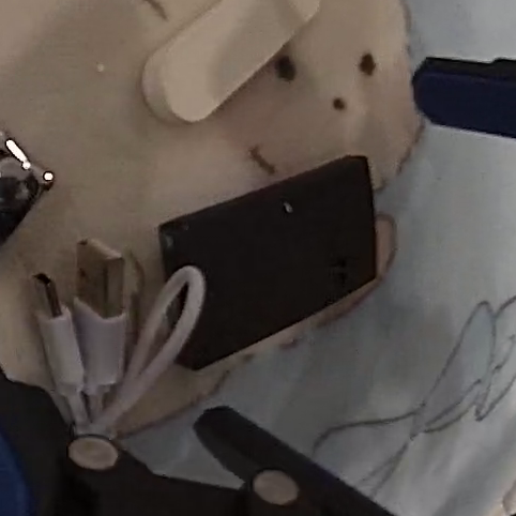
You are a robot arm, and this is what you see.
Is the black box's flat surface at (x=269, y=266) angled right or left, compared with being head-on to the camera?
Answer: Right
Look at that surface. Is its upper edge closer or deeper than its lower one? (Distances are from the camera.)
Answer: Closer
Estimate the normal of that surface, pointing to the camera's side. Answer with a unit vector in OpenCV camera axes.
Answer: [0.66, 0.13, -0.74]
